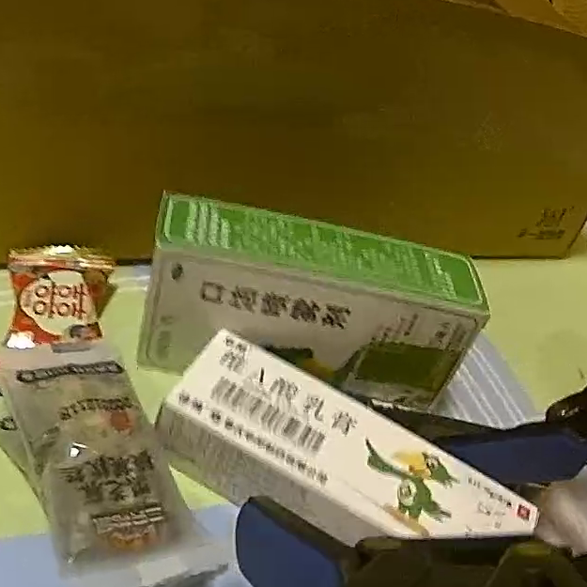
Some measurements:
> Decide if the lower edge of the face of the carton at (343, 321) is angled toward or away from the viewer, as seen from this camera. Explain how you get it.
Normal (right, down, forward): x=0.09, y=0.57, z=-0.81
Result: Away.
